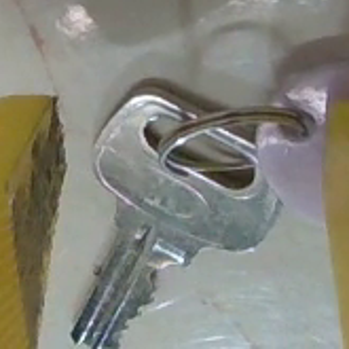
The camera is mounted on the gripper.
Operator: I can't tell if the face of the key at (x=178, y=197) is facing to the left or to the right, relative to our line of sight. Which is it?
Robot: Left
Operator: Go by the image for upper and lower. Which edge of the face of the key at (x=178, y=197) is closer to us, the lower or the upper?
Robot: Upper
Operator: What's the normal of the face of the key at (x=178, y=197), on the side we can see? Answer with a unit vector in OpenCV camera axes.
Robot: x=-0.26, y=0.70, z=-0.67
